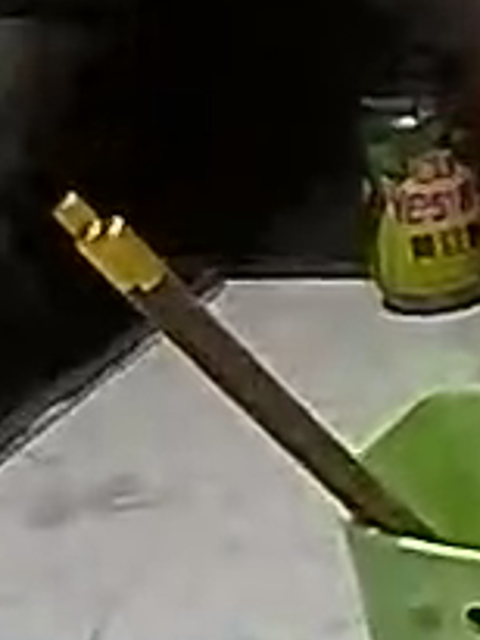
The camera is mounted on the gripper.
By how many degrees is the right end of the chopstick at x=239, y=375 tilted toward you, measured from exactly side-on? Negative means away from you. -31
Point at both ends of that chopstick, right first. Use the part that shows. x=425, y=549 and x=60, y=195
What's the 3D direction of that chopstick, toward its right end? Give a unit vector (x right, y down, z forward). (0.63, 0.60, 0.49)
